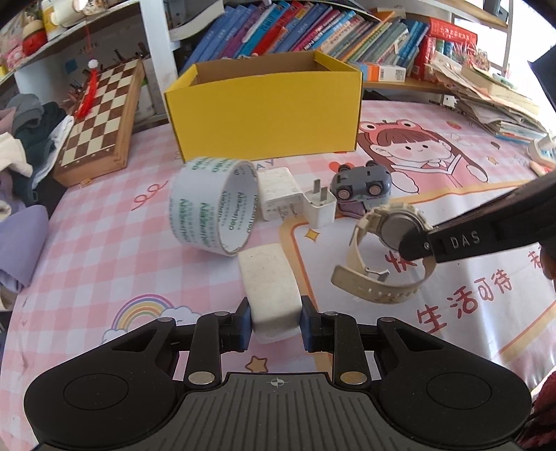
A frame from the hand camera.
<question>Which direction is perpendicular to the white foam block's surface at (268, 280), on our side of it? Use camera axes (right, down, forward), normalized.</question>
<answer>(-0.04, -0.74, -0.67)</answer>
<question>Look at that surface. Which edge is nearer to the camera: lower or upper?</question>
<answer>Lower</answer>
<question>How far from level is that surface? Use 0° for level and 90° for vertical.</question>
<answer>4°</answer>
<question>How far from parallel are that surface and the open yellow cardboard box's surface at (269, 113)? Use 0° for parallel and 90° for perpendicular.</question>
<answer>85°</answer>
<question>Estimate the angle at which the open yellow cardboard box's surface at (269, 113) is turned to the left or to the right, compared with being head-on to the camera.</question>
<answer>Right by 6°</answer>
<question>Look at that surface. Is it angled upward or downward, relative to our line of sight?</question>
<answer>Down</answer>
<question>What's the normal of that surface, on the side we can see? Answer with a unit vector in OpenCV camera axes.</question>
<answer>(0.13, 0.73, -0.67)</answer>
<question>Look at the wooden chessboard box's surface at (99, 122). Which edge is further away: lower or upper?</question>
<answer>Upper</answer>
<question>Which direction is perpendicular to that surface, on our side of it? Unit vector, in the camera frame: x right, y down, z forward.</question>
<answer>(0.02, -0.32, -0.95)</answer>
